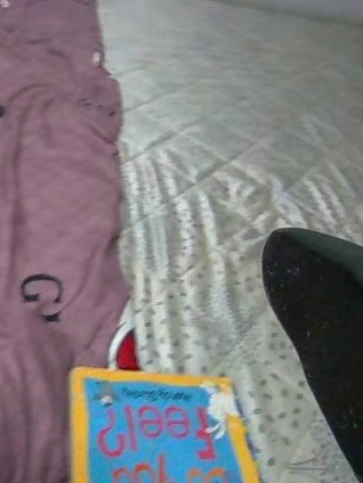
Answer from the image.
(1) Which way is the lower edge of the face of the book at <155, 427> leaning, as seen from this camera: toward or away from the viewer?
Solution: toward the viewer
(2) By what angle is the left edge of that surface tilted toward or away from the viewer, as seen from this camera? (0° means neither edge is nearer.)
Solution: toward the viewer by 24°
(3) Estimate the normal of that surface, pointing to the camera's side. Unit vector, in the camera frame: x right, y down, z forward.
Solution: [0.40, -0.64, -0.65]
